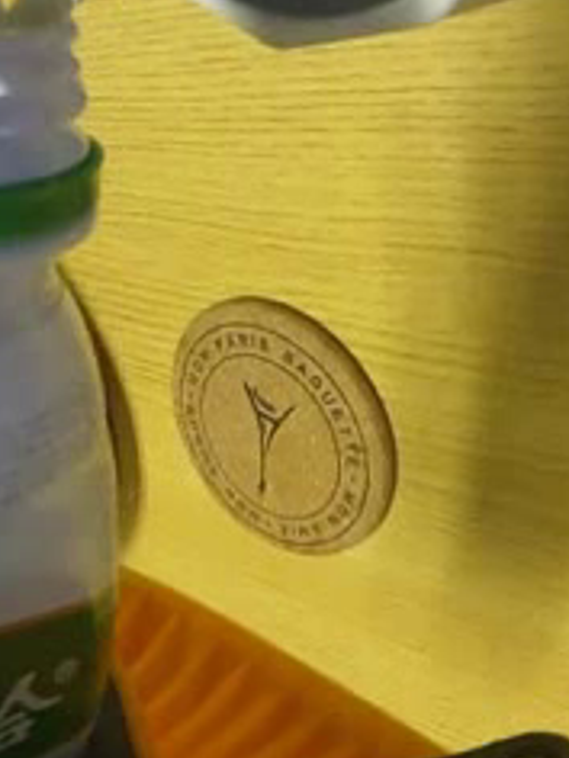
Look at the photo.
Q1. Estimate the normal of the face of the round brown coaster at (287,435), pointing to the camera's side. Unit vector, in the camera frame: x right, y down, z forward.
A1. [-0.68, 0.39, -0.62]

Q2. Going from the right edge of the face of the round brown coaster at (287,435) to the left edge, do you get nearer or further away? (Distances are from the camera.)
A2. Further away.

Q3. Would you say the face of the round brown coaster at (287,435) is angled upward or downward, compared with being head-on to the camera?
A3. Down.

